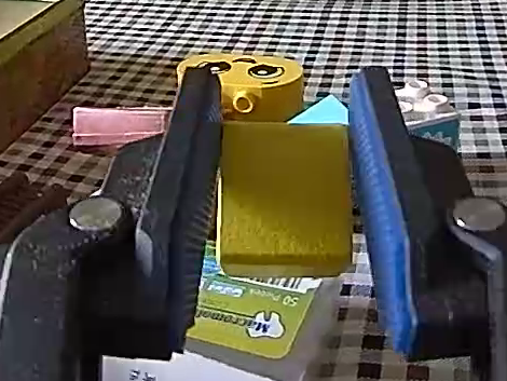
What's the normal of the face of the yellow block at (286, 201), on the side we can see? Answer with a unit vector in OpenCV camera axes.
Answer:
[-0.03, -0.08, -1.00]
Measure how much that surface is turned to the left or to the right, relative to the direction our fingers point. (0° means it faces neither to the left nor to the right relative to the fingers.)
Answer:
0°
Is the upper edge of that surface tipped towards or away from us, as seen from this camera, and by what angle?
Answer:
away from us by 4°
